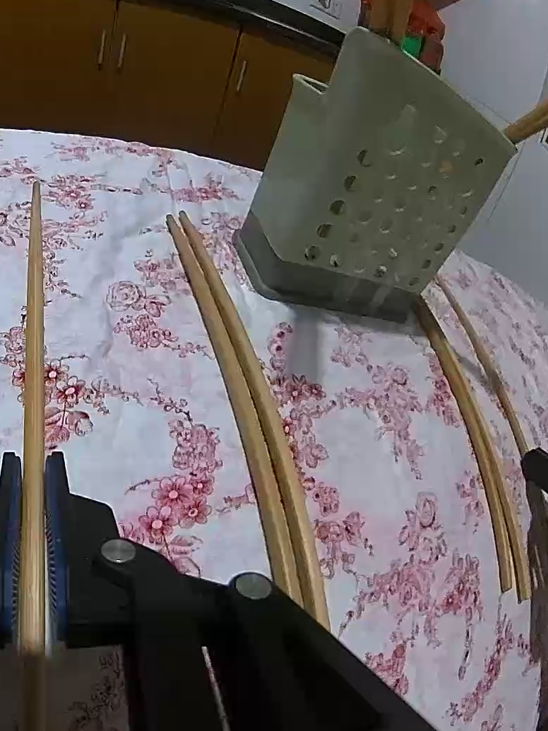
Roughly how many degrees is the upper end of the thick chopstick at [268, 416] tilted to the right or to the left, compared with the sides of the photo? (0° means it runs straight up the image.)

to the left by 18°

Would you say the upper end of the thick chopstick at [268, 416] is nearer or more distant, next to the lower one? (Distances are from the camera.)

more distant

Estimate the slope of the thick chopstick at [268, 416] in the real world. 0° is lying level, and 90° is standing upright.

1°

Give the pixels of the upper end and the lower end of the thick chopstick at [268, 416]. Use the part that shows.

[180, 212] and [320, 630]

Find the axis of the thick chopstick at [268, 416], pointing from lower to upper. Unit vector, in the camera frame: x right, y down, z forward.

[-0.35, -0.78, 0.52]

